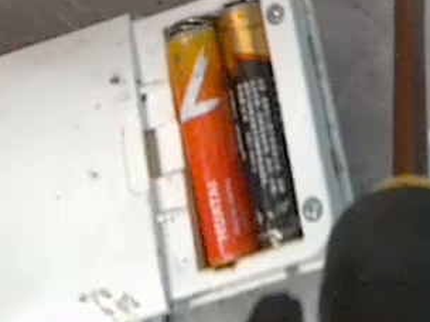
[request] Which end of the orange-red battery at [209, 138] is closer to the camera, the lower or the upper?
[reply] lower
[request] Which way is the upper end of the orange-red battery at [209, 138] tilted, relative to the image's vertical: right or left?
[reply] left
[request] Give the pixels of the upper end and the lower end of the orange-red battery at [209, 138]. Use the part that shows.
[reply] [187, 19] and [231, 264]
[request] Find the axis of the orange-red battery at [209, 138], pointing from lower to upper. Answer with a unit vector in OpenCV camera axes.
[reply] x=-0.22, y=-0.96, z=0.15
